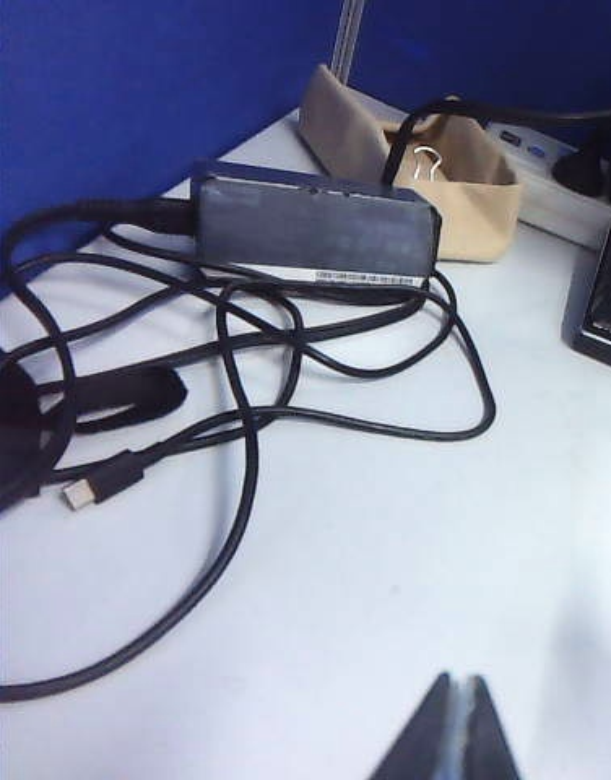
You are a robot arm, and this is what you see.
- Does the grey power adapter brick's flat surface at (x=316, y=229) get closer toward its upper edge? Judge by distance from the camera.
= Yes.
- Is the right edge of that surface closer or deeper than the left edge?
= Deeper.
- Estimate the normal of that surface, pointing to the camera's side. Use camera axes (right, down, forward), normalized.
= (0.16, 0.51, -0.84)
